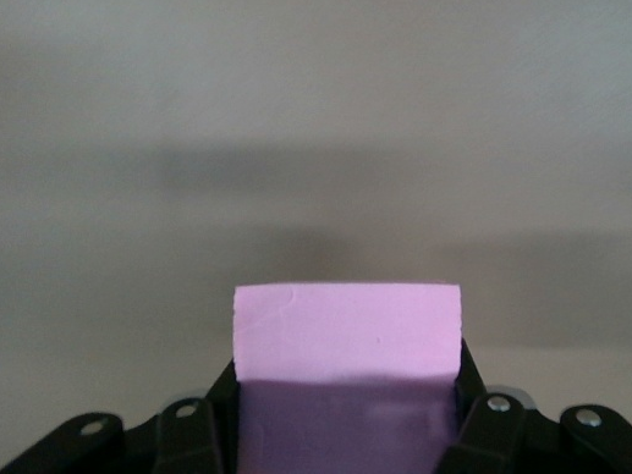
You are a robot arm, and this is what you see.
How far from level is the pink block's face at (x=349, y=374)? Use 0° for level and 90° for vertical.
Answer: 20 deg
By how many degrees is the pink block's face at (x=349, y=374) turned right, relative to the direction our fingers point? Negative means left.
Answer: 2
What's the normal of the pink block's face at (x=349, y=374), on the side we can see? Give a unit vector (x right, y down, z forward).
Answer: [-0.11, -0.06, -0.99]
